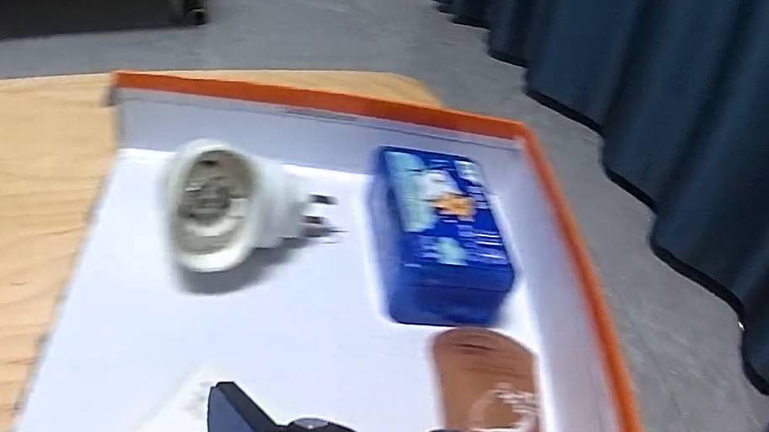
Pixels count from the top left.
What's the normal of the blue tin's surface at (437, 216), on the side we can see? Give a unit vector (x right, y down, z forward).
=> x=0.24, y=-0.75, z=-0.62
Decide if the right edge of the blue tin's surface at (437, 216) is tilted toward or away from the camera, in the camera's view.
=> away
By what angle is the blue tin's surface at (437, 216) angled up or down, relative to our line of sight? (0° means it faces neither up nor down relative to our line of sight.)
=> up by 51 deg
